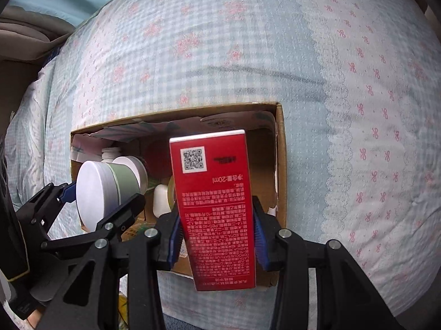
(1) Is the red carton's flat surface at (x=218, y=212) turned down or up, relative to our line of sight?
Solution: Down.
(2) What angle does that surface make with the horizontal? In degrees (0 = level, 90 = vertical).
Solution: 17°.
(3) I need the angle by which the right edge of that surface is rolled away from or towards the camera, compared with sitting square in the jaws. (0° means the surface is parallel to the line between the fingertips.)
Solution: Towards the camera by 2°.
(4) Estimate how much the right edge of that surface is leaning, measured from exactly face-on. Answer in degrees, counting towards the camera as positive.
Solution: 1
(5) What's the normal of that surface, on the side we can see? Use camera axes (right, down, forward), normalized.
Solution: (-0.01, 0.09, -1.00)
